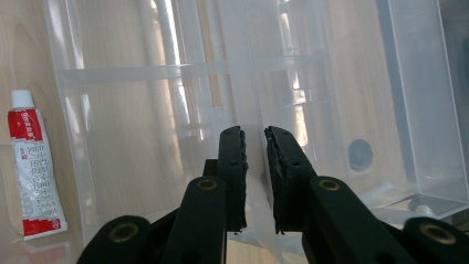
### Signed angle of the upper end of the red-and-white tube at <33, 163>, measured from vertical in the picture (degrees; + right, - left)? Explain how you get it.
Ends: upper <21, 89>; lower <44, 237>
Result: -9

